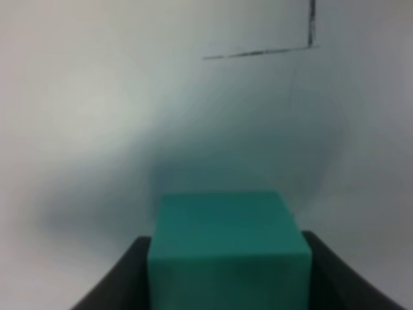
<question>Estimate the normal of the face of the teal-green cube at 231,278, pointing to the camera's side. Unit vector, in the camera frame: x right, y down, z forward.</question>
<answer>(0.04, 0.25, -0.97)</answer>
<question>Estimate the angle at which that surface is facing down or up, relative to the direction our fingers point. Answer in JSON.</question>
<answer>{"direction": "up", "degrees": 8}</answer>
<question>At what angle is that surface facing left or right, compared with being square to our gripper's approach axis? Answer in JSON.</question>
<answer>{"direction": "right", "degrees": 1}</answer>
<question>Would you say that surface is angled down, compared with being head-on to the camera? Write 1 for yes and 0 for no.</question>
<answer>1</answer>
